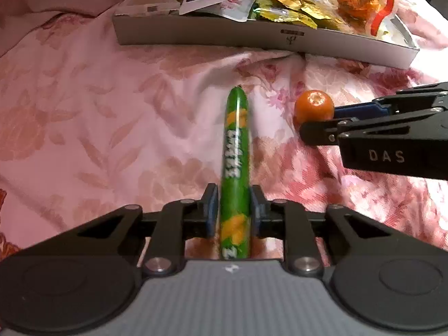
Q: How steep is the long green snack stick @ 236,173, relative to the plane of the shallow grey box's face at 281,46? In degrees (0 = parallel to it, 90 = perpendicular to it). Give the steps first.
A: Ends: upper 238,86; lower 234,259
Axis, lower to upper (right, down, forward): (0.05, -0.84, 0.54)
Other normal: (-0.02, 0.94, -0.35)
Result: 77 degrees
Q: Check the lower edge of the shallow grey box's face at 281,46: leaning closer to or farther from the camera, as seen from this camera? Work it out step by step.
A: Normal (right, down, forward): (-0.02, 0.94, -0.35)
Result: Farther
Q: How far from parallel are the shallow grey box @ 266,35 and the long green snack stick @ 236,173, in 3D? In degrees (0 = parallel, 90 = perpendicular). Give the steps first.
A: Ends: right 416,63; left 112,32
Axis, left to right (right, down, forward): (1.00, 0.04, 0.04)
Other ends: upper 238,86; lower 234,259
Other axis, lower to upper: (0.05, -0.84, 0.54)
Result: 88 degrees
